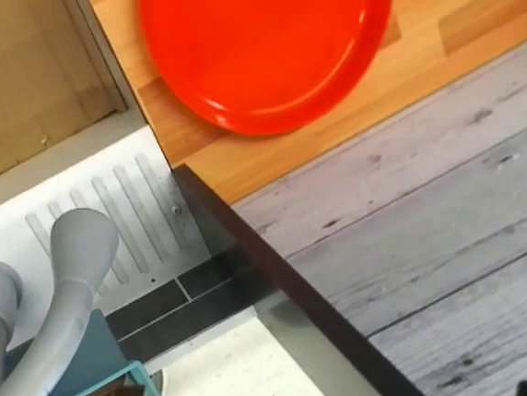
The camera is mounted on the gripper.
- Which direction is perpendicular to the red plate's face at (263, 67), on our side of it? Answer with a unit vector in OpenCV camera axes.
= (0.31, 0.22, -0.92)
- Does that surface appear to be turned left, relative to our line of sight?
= No.
